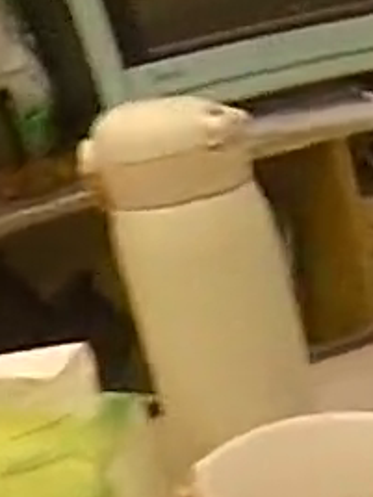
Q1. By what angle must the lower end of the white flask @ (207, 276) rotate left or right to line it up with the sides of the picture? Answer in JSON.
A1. {"turn": "left", "degrees": 15}

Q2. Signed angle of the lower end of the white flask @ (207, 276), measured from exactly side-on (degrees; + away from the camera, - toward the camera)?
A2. 11

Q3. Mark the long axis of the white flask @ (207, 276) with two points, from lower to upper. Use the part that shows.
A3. (253, 457) and (154, 98)

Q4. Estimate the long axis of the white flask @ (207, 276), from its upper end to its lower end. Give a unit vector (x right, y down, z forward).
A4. x=0.24, y=0.96, z=0.16

